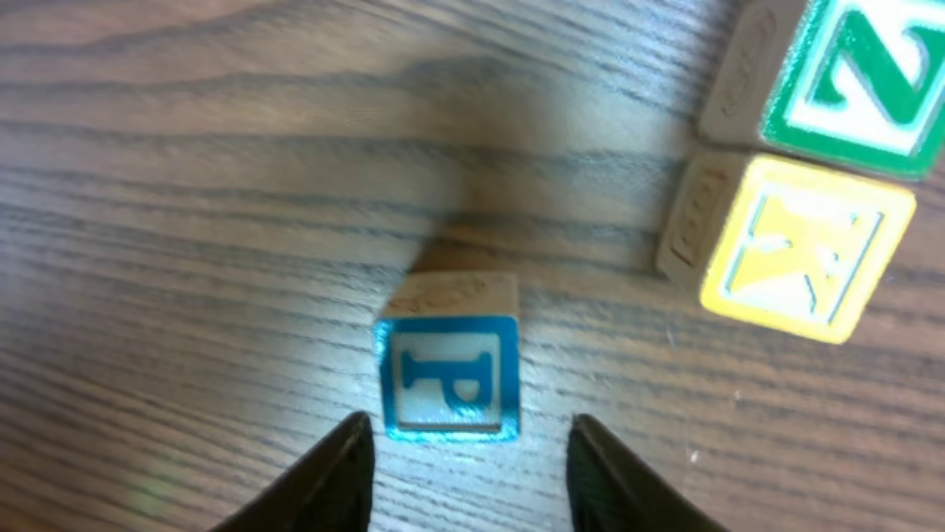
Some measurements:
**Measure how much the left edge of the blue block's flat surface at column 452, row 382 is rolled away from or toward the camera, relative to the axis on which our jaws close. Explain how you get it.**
Normal (right, down, forward): x=-0.07, y=0.11, z=-0.99
Line between the fingertips: x=1.00, y=0.01, z=0.00
Result: 4 degrees away

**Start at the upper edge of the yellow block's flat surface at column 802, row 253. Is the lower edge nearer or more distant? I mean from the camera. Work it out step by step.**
Normal (right, down, forward): x=-0.07, y=0.27, z=-0.96
Result: More distant

